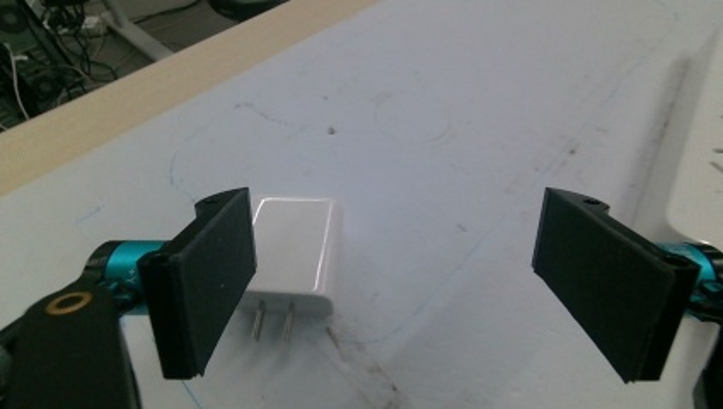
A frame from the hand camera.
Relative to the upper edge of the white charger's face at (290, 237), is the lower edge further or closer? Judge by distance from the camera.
closer
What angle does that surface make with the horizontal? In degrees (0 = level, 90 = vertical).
7°
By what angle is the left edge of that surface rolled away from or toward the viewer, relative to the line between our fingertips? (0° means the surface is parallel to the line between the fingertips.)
0°
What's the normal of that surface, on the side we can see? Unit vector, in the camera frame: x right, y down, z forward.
(0.00, -0.68, -0.73)
